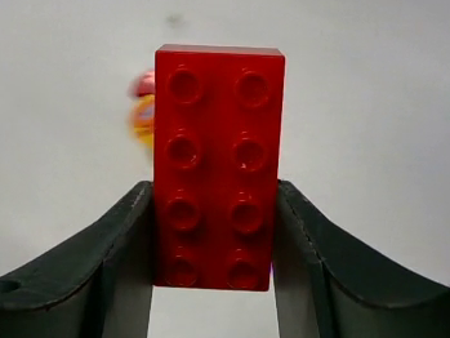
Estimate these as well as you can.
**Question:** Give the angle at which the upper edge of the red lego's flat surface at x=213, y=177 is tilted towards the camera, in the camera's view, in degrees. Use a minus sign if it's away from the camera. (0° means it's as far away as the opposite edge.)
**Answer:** 16

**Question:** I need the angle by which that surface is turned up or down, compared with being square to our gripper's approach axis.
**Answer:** up by 39 degrees

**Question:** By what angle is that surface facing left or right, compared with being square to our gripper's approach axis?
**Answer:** 0 degrees

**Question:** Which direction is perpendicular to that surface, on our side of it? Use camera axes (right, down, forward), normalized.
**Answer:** x=0.01, y=0.27, z=-0.96

